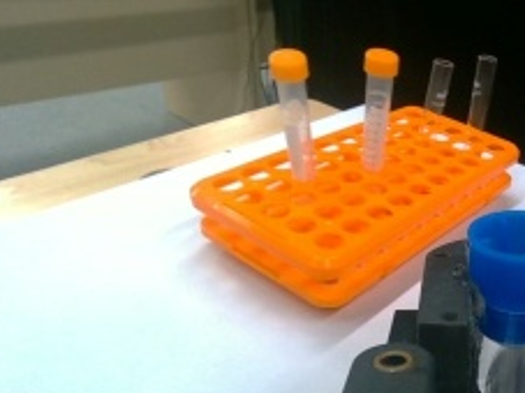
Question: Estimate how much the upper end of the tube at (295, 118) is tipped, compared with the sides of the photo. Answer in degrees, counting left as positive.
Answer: 9

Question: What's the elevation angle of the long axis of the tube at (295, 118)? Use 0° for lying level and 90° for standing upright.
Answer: 79°

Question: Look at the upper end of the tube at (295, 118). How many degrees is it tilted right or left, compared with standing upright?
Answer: 5° left

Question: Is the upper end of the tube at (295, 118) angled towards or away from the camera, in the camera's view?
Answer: towards

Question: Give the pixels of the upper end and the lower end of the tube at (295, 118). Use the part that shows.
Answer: (285, 49) and (305, 181)

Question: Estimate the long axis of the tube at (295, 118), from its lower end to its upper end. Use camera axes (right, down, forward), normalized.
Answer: x=-0.16, y=-0.76, z=-0.63

